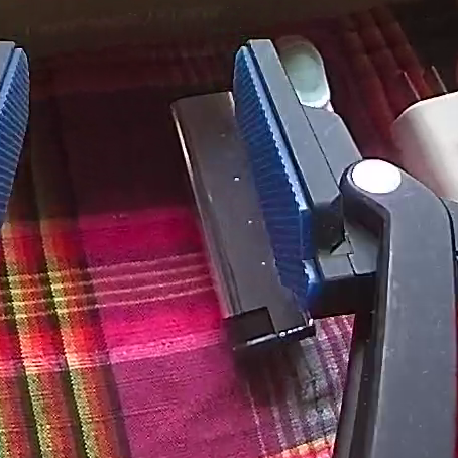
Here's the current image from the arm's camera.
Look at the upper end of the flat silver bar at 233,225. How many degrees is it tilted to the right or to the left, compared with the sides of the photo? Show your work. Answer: Ends: upper 196,94; lower 270,354
Result: to the left by 16 degrees
